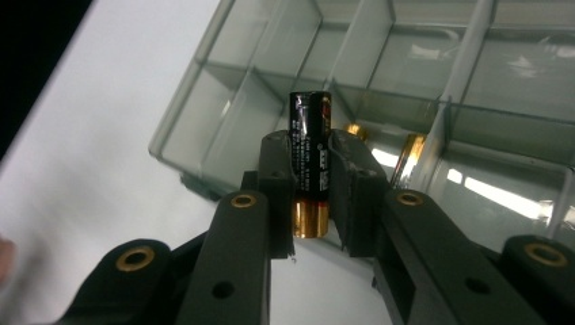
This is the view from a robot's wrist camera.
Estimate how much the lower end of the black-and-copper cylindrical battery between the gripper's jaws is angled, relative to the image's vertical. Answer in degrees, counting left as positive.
-2

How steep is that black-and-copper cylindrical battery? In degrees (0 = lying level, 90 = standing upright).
34 deg

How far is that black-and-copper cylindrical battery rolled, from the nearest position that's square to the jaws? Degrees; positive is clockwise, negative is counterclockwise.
-4

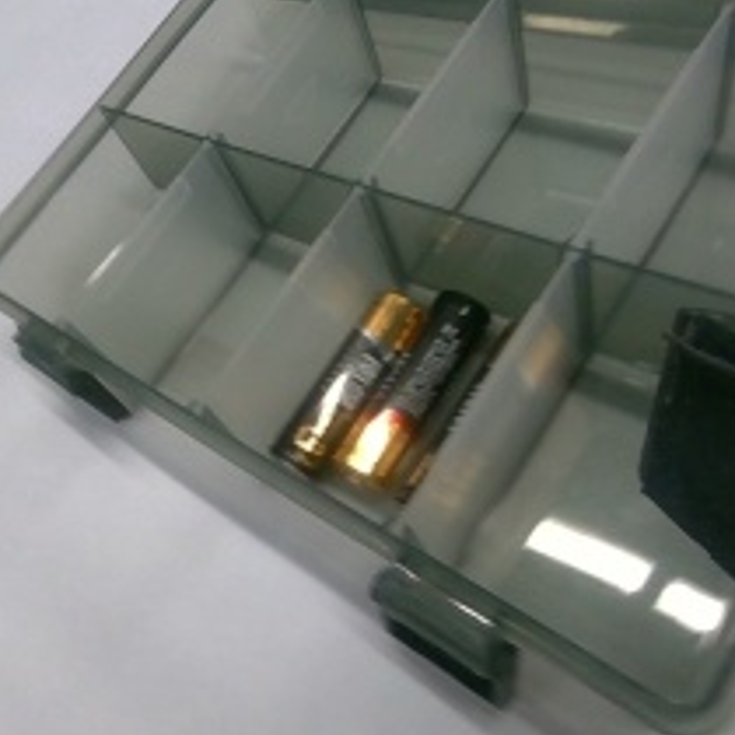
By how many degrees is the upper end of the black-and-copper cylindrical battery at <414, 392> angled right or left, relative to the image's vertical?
34 deg right

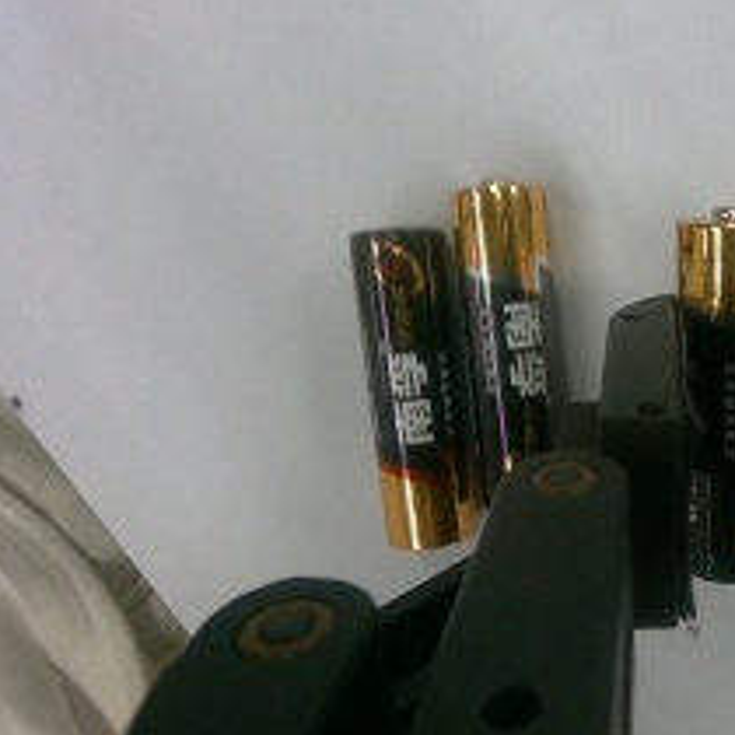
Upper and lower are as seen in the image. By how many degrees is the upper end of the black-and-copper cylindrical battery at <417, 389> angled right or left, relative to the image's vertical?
7 deg left

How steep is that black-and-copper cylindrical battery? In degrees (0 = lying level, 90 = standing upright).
0 deg

